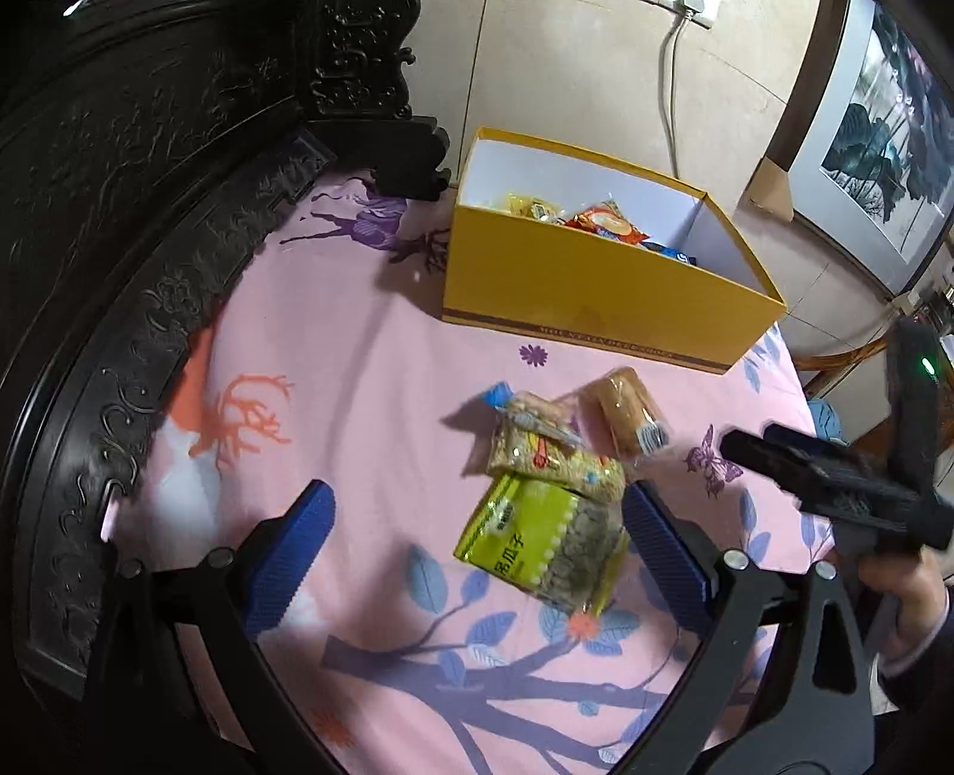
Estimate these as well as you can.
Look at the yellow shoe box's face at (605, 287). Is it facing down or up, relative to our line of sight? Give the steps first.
Normal (right, down, forward): (-0.10, 0.84, -0.54)
Result: down
